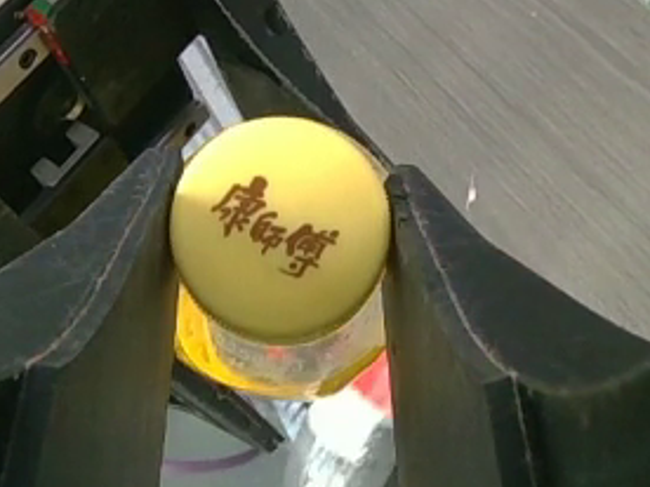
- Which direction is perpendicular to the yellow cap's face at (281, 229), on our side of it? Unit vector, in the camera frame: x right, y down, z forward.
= x=0.01, y=0.00, z=-1.00
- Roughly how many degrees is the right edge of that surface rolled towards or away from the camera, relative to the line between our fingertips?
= Towards by 1 degree
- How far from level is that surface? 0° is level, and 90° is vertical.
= 48 degrees
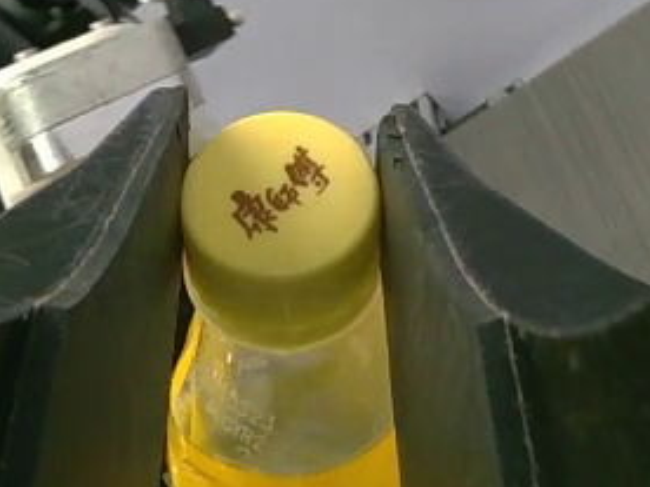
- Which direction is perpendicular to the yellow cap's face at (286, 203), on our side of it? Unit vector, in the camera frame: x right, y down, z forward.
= x=0.08, y=-0.44, z=-0.89
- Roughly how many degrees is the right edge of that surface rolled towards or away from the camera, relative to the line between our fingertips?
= Away by 3 degrees
